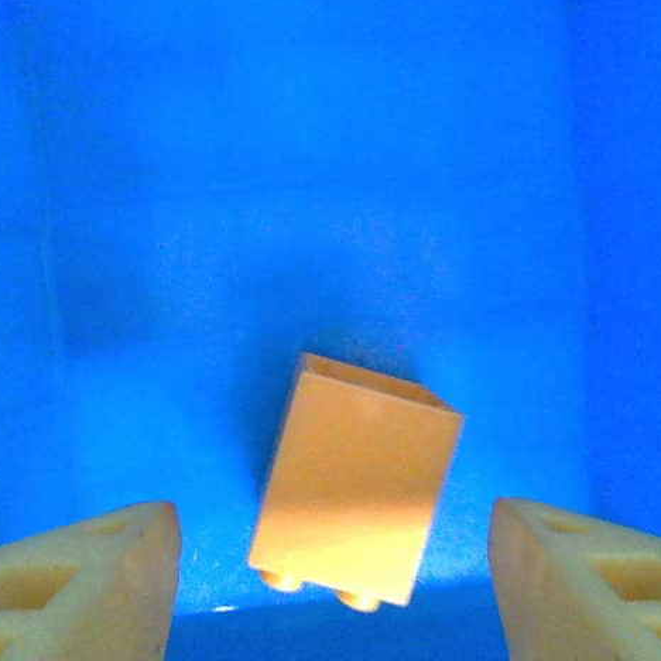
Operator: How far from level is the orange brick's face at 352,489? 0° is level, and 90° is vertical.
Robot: 1 degree
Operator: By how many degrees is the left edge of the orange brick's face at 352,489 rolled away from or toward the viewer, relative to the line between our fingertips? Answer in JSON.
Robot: {"direction": "toward", "degrees": 4}
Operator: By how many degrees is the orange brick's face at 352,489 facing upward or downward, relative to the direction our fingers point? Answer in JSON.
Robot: {"direction": "up", "degrees": 23}
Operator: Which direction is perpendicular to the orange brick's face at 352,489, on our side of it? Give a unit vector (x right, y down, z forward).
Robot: (0.07, 0.07, -1.00)
